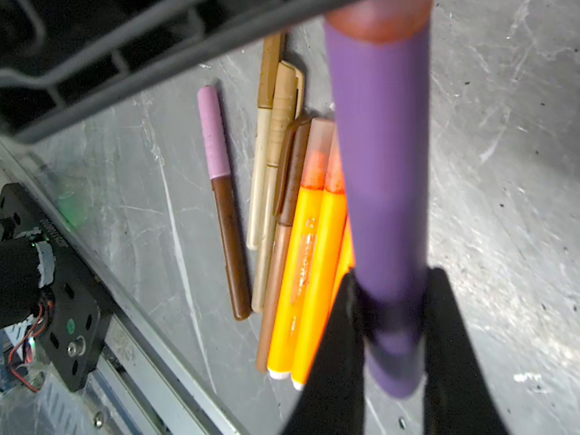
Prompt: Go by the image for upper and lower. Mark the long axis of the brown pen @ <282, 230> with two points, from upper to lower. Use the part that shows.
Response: <300, 115> and <260, 372>

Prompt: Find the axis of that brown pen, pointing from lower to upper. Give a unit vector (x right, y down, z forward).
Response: (0.12, -0.92, -0.37)

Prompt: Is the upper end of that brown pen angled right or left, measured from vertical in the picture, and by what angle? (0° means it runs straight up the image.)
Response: 9 deg right

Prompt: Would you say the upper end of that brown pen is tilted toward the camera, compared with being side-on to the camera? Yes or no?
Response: Yes

